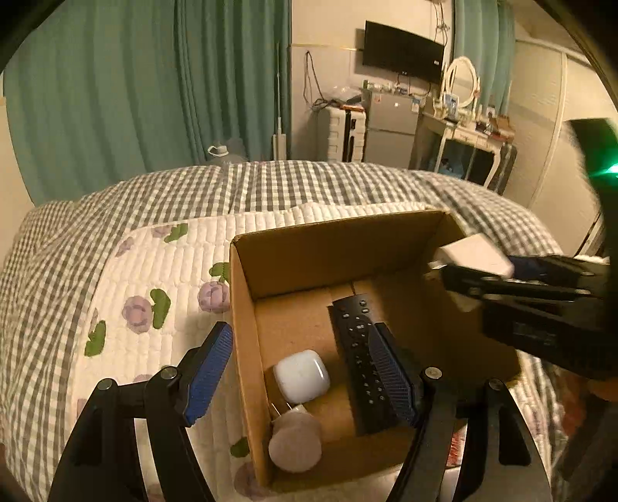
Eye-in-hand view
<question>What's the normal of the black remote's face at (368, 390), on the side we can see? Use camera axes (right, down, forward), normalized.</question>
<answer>(-0.21, -0.51, -0.83)</answer>
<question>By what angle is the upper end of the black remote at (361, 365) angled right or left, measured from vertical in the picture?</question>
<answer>13° left</answer>
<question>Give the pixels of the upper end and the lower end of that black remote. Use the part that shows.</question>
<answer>(345, 297) and (376, 432)</answer>
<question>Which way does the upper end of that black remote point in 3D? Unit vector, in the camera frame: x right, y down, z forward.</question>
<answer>(-0.18, -0.81, 0.55)</answer>
